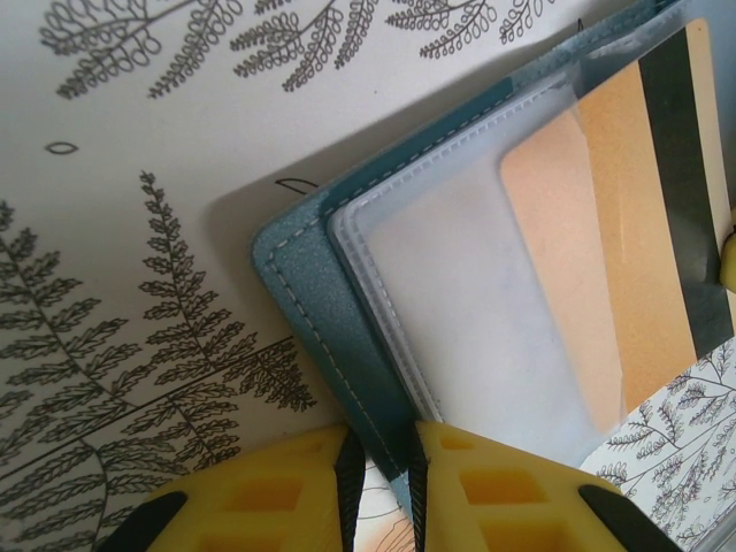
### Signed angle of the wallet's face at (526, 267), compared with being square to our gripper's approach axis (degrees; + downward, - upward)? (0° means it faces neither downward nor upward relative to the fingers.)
-7

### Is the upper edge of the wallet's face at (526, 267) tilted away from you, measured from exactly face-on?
No

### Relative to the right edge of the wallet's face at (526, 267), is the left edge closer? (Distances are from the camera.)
Yes

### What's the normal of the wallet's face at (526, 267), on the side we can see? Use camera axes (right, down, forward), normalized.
x=0.38, y=0.28, z=-0.88

